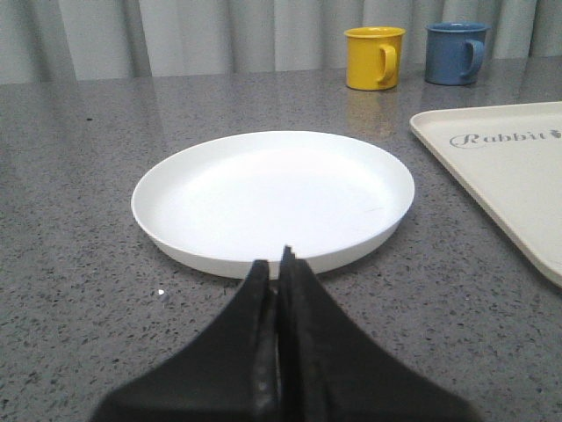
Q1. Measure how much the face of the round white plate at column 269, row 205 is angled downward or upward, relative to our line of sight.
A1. 61 deg up.

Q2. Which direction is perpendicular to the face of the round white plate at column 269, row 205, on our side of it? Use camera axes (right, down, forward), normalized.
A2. (-0.06, -0.86, -0.50)

